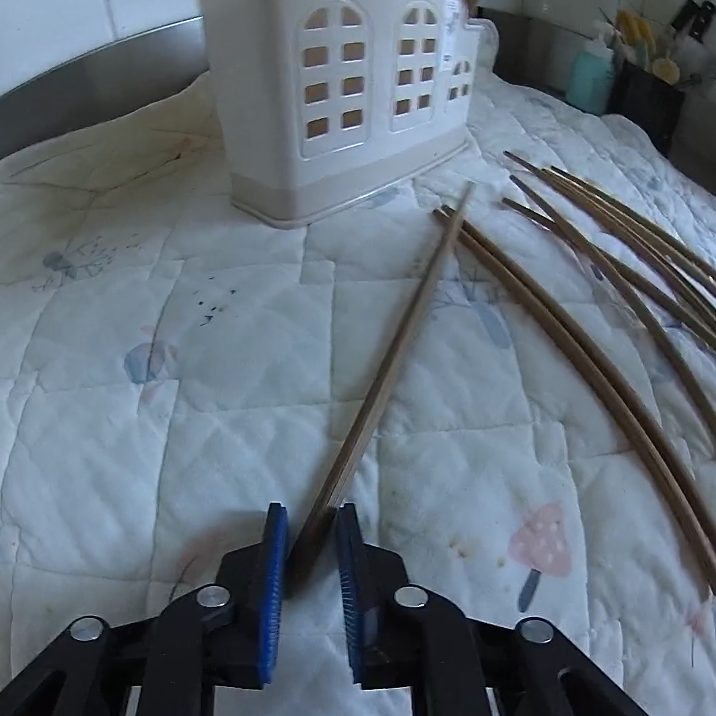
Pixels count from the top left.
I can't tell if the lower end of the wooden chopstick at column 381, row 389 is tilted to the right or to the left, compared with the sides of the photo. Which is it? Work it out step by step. Ends: lower column 282, row 592; upper column 469, row 183
Result: Left
